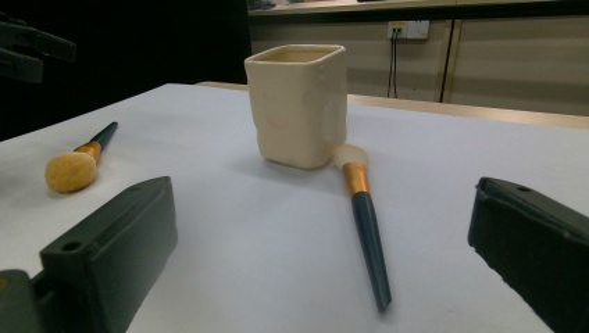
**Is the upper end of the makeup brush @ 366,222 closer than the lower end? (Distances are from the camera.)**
Nope

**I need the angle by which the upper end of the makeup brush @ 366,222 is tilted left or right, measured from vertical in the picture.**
Left by 13 degrees

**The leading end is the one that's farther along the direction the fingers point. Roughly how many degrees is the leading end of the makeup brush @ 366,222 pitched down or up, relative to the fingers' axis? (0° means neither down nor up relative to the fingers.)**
Up by 16 degrees

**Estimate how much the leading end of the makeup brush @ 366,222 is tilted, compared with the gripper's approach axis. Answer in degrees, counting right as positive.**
2

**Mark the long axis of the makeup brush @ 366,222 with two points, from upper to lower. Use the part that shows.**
349,143 and 386,311

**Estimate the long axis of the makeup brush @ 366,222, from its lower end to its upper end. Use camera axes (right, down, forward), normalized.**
(0.04, -0.56, 0.83)

